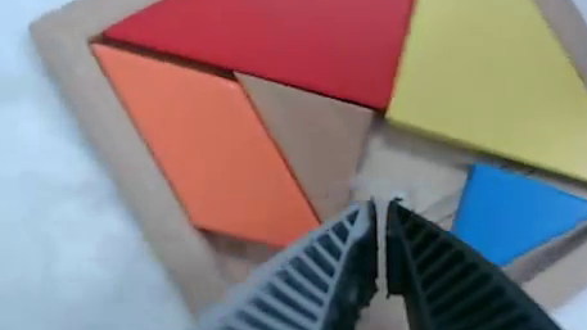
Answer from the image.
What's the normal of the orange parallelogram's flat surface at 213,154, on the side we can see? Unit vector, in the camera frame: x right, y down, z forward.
x=-0.14, y=0.01, z=-0.99

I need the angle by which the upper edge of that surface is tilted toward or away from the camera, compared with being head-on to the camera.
away from the camera by 1 degree

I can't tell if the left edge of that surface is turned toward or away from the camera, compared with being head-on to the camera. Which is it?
away from the camera

